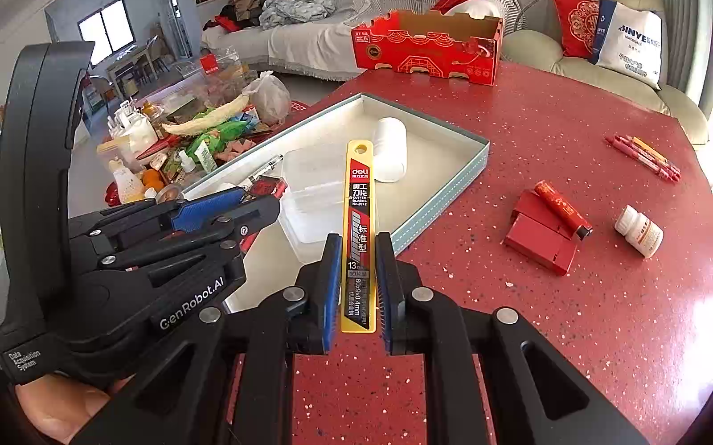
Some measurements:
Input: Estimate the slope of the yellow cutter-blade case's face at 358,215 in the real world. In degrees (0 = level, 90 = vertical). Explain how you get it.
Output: Normal (right, down, forward): (-0.05, -0.41, -0.91)
Up: (-0.15, -0.62, -0.77)
Result: 16 degrees
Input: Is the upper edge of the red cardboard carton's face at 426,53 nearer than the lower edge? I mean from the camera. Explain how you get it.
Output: Normal (right, down, forward): (-0.49, 0.74, -0.45)
Result: yes
